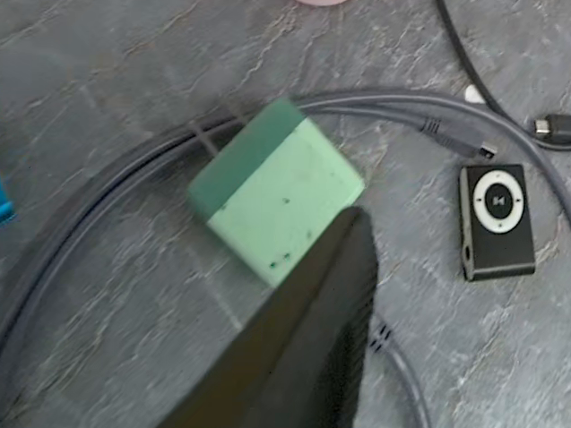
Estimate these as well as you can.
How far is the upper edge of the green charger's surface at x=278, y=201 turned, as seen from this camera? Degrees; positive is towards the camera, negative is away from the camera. -2
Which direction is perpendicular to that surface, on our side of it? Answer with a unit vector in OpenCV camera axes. (0.02, -0.01, -1.00)
